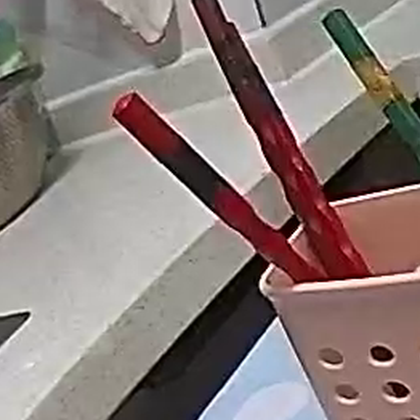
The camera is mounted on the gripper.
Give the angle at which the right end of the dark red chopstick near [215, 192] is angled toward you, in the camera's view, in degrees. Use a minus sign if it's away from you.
-28
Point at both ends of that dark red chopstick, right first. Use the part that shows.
[315, 284] and [118, 98]
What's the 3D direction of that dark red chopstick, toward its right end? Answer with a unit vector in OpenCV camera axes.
(0.67, 0.58, 0.47)
